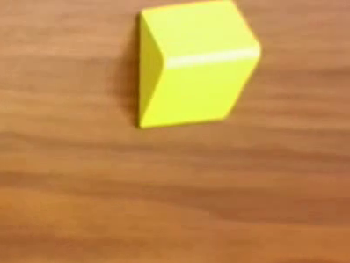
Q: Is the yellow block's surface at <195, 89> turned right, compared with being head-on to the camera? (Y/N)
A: Y
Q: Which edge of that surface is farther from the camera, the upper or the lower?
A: Lower.
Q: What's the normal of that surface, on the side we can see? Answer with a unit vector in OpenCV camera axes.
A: x=0.30, y=0.74, z=-0.60
